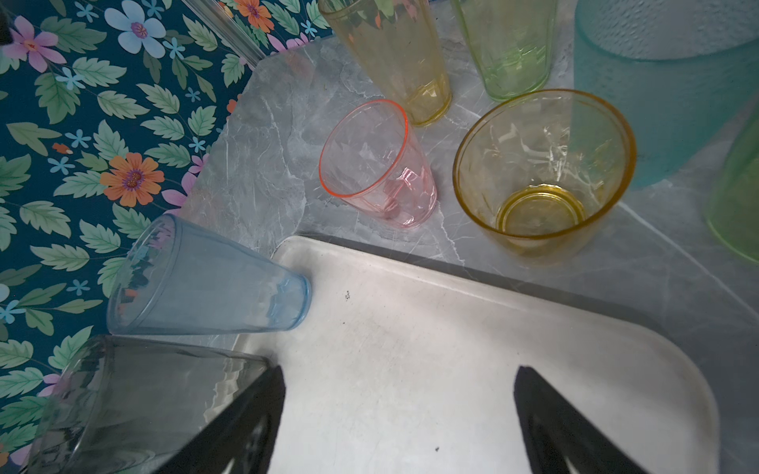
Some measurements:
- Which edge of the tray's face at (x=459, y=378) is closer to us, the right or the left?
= The right edge.
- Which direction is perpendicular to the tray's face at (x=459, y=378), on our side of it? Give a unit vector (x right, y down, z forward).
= (-0.53, -0.34, -0.78)
